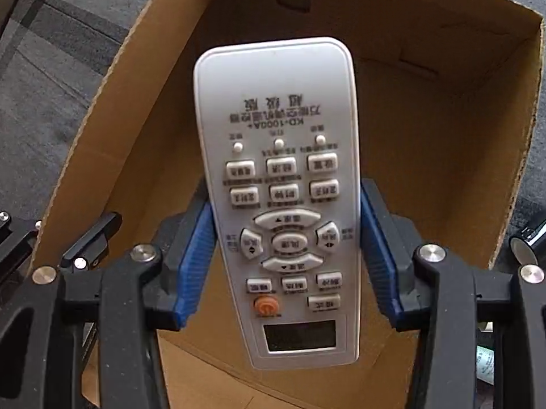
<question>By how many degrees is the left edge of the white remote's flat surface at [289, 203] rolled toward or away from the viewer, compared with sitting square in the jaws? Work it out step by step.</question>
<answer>Normal (right, down, forward): (-0.07, 0.44, -0.90)
Line between the fingertips: (1.00, 0.01, -0.04)
Result: 2° away from the viewer</answer>
